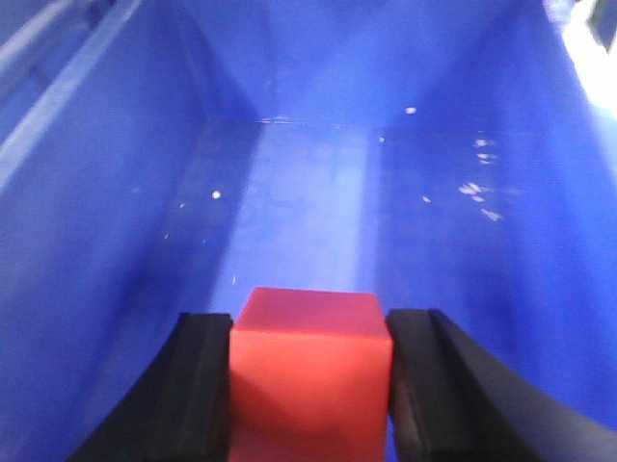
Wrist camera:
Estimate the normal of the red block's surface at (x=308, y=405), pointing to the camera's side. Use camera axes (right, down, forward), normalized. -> [0.00, 0.23, -0.97]
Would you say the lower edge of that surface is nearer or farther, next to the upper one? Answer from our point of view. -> Farther.
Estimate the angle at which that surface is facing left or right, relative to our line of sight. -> 0°.
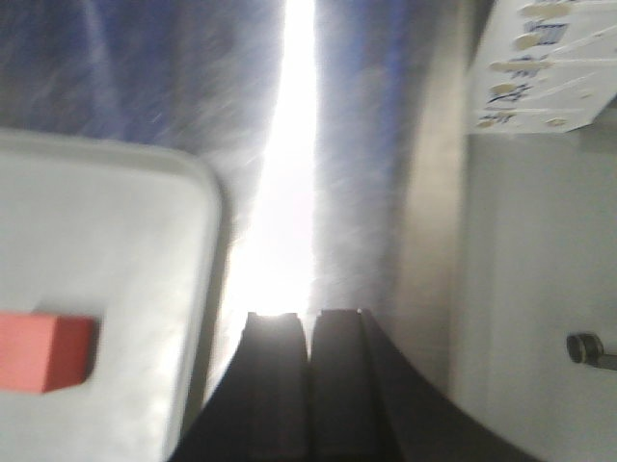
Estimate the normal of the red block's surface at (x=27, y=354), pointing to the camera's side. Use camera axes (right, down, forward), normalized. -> [-0.03, -0.19, -0.98]
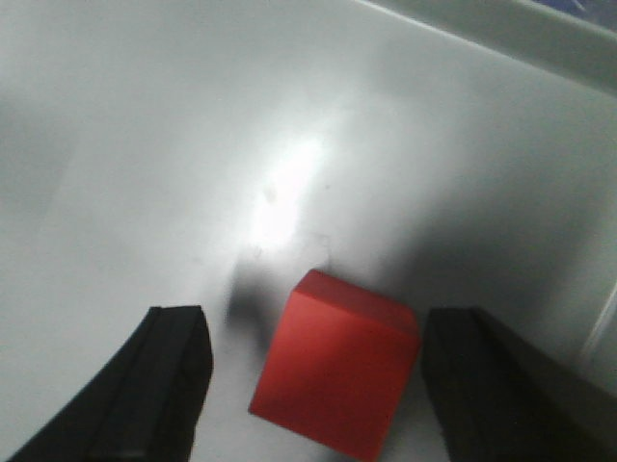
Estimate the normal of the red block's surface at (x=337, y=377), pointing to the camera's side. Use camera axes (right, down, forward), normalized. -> [-0.17, 0.02, -0.99]
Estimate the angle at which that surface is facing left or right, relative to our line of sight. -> Left by 7°.
